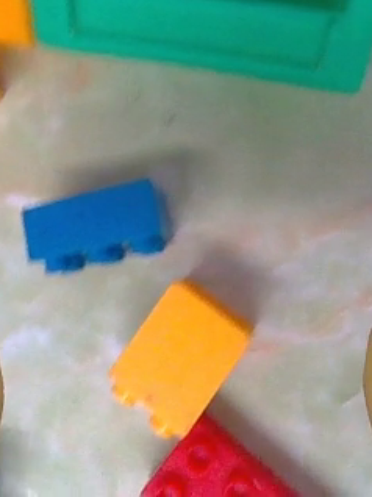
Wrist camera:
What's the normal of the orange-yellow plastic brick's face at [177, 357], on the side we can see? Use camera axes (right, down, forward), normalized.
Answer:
[-0.12, -0.04, -0.99]
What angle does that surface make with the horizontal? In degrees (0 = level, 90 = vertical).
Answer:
1°.
